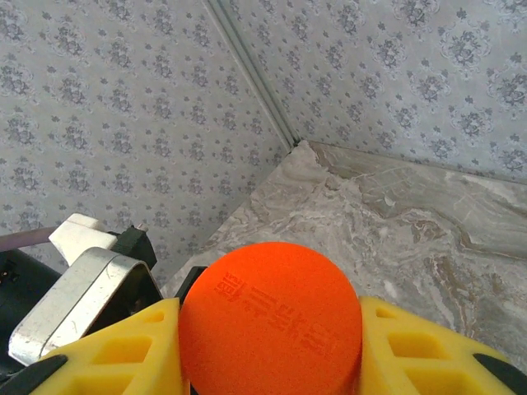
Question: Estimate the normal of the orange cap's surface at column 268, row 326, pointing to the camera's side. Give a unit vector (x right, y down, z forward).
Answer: (-0.04, -0.62, -0.79)

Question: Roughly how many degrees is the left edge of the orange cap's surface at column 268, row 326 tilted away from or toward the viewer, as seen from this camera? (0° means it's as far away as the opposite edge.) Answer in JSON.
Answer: {"direction": "away", "degrees": 2}

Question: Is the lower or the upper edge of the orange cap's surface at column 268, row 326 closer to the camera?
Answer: Lower

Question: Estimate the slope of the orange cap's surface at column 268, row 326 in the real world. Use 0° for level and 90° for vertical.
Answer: 27 degrees

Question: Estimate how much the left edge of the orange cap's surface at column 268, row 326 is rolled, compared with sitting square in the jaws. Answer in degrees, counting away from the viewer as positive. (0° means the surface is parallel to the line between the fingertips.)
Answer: 1

